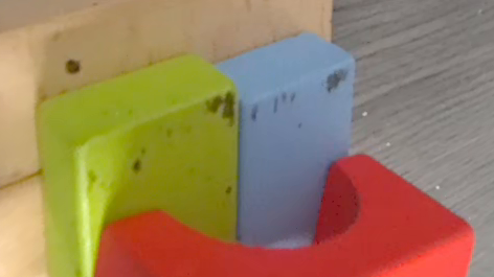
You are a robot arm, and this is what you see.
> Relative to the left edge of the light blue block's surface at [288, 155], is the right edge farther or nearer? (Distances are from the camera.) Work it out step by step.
Normal (right, down, forward): (0.61, 0.41, -0.67)
Result: farther
